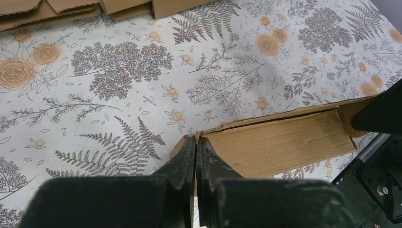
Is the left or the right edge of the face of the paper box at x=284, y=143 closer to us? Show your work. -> Normal (right, down, forward): (0.25, -0.33, -0.91)
Result: left
